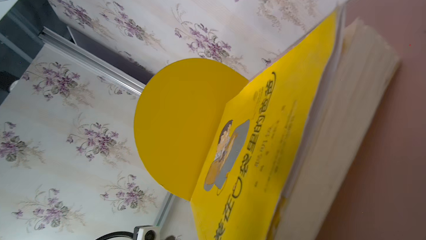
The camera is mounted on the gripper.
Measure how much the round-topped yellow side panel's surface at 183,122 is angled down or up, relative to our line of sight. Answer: 9 deg up.
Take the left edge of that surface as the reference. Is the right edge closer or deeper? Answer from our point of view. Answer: Deeper.
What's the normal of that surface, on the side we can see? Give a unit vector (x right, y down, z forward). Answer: (0.28, -0.16, -0.94)
